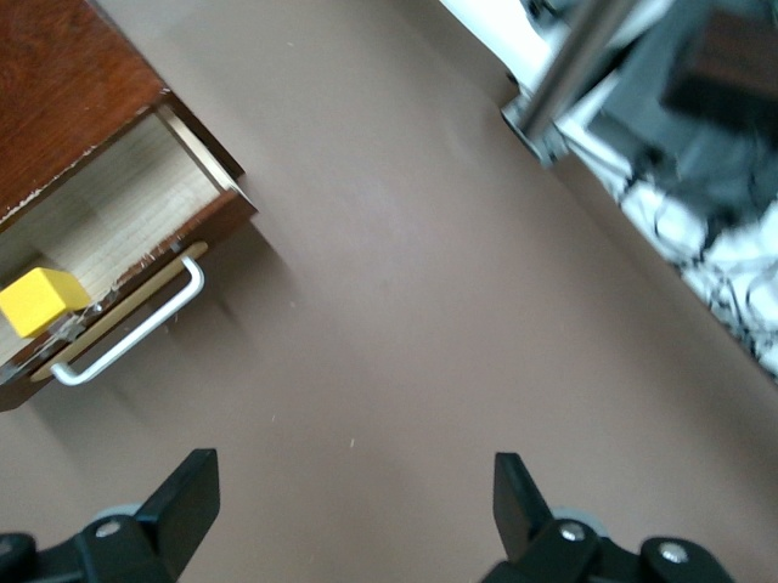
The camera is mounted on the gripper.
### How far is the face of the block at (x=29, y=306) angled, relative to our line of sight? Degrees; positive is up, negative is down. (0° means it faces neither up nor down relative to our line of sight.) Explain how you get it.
Normal (right, down, forward): (0.00, -0.13, -0.99)
Result: 8

